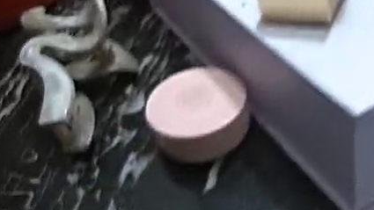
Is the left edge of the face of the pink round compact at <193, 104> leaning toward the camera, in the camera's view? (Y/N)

N

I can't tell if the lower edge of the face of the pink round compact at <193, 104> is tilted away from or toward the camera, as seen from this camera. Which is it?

Toward.

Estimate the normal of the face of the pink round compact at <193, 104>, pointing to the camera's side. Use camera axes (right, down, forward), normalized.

(-0.23, -0.72, -0.66)

